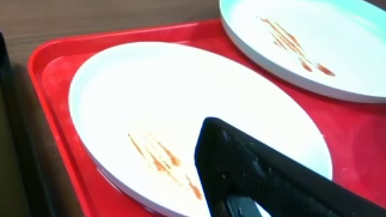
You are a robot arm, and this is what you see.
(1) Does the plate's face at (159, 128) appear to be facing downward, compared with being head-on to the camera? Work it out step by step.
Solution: Normal (right, down, forward): (0.25, -0.71, -0.66)
Result: no
